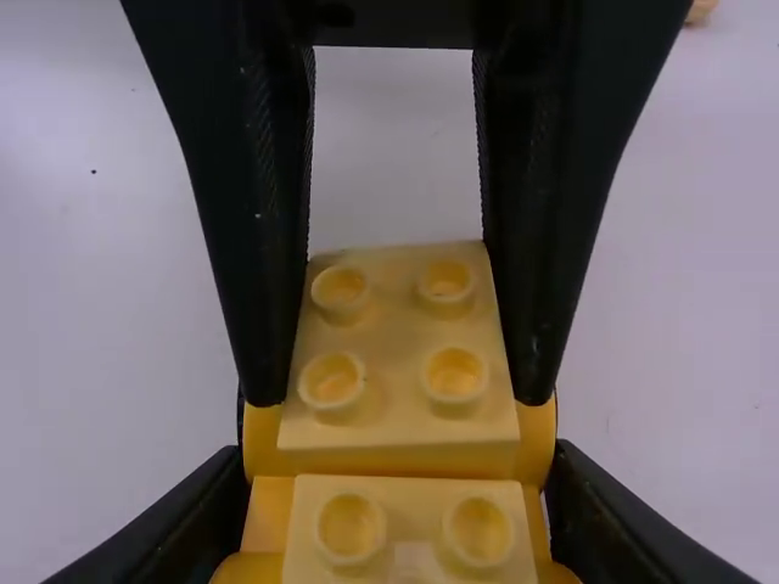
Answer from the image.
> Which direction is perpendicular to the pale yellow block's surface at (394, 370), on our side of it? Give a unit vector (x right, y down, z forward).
x=-0.15, y=-0.52, z=-0.84
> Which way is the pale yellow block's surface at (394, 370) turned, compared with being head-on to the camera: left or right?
left
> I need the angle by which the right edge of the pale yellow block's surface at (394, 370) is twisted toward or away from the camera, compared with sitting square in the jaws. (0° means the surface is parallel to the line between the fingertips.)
8 deg toward the camera
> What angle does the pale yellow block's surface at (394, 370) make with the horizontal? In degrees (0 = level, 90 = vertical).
17 deg
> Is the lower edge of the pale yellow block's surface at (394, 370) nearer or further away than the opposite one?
nearer
